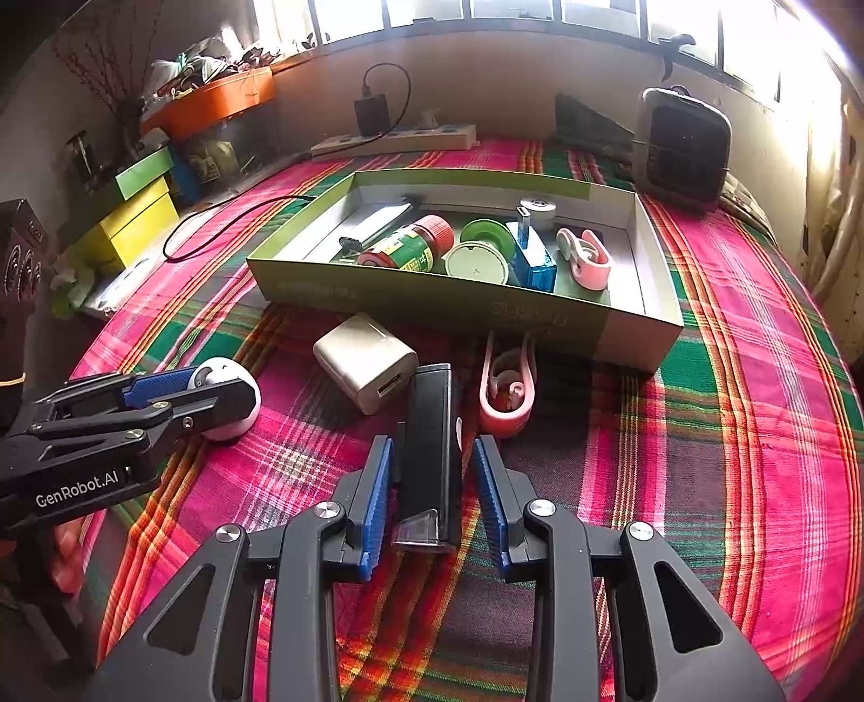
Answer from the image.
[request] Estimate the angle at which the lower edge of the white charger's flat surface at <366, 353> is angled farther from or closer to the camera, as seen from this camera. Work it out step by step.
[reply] Normal (right, down, forward): x=-0.12, y=-0.66, z=-0.74
Result: 42° closer to the camera.
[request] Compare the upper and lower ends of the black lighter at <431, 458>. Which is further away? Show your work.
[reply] Ends: lower <427, 553>; upper <434, 363>
Axis, upper to lower (right, down, forward): x=-0.03, y=0.81, z=-0.59
Result: The upper end.
